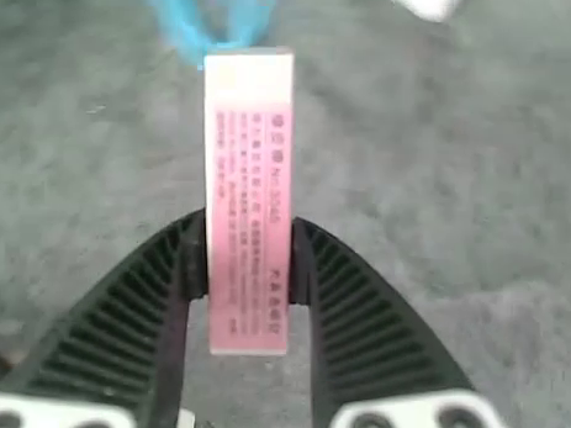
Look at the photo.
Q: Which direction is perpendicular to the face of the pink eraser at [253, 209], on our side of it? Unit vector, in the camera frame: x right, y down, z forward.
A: [0.08, 0.33, -0.94]
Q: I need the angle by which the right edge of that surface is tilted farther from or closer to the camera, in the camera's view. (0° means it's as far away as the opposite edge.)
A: 1° farther.
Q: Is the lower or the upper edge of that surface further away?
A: Lower.
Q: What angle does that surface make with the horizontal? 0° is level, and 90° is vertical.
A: 4°.
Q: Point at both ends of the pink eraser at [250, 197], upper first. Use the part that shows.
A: [249, 48] and [250, 355]
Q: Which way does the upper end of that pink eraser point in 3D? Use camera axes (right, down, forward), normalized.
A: [0.01, -0.95, -0.32]
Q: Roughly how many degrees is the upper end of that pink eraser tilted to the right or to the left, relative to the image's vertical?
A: 0°.
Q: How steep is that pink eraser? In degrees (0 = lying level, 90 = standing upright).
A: 5°.
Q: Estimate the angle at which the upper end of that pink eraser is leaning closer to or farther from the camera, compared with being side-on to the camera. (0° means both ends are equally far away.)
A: 18° closer.
